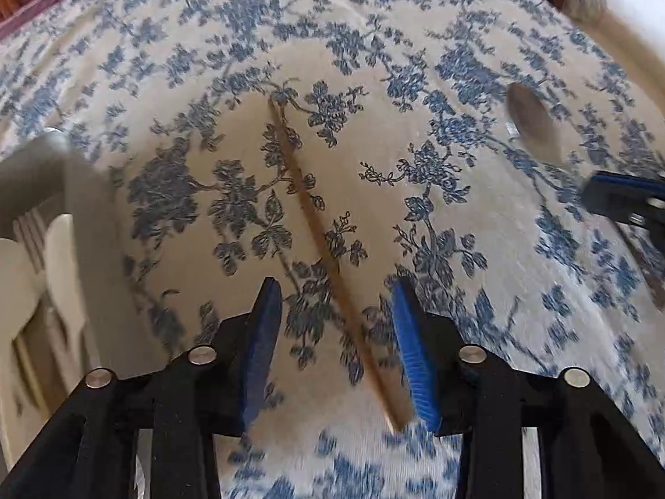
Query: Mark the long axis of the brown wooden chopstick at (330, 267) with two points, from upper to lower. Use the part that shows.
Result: (269, 99) and (396, 432)
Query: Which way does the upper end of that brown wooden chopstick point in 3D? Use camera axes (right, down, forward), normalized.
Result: x=-0.34, y=-0.87, z=0.35
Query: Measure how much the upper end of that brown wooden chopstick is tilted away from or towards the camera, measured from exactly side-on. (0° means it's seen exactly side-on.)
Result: Away by 23 deg
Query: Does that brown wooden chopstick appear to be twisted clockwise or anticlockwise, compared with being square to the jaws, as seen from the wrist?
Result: Anticlockwise
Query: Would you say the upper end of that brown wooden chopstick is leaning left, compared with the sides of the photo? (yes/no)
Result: Yes
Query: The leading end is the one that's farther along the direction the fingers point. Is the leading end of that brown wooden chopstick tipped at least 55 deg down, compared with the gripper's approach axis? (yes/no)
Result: No
